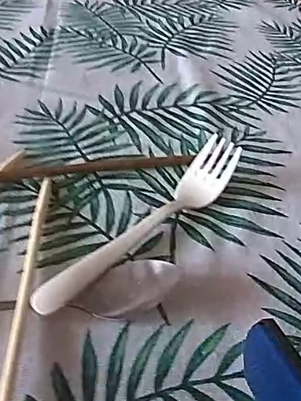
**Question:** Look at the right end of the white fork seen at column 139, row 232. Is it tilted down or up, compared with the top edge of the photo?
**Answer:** Up

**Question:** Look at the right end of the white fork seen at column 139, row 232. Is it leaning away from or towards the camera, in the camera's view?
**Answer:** Away

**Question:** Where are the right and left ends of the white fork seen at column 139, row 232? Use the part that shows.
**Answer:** column 240, row 150 and column 34, row 311

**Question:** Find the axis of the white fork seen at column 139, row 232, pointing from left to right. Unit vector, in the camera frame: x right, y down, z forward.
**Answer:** x=0.62, y=-0.46, z=0.64

